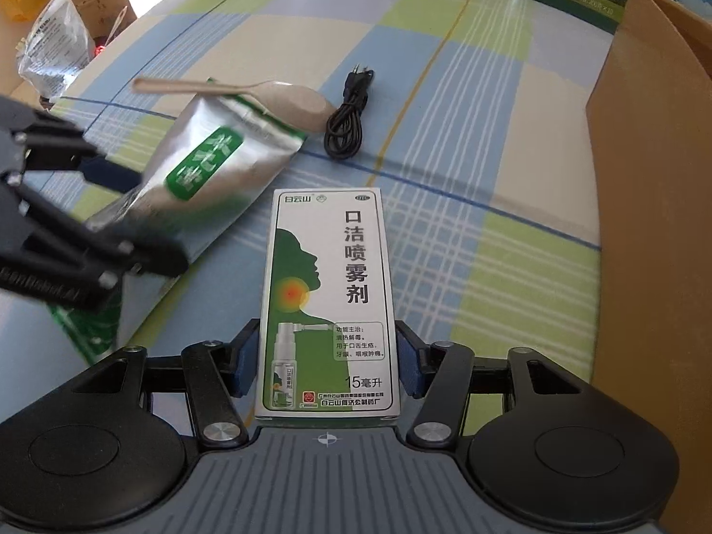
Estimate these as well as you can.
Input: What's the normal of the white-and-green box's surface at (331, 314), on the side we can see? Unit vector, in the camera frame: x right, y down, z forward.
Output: [0.03, -0.38, -0.93]
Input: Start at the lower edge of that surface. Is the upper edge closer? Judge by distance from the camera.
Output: no
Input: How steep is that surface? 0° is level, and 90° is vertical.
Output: 4°
